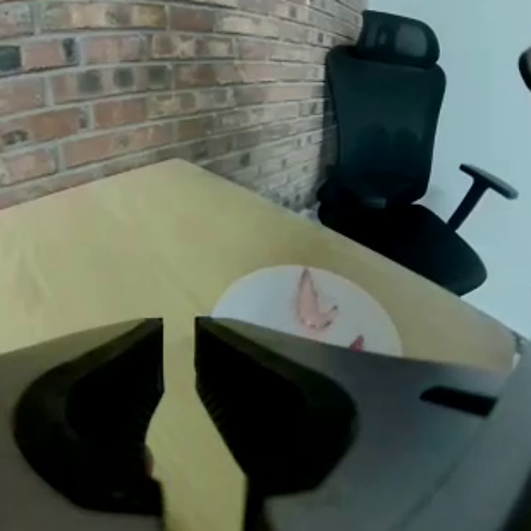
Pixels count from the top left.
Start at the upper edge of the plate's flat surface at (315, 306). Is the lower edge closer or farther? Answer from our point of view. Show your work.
Normal (right, down, forward): [0.08, -0.63, -0.77]
Result: Closer.
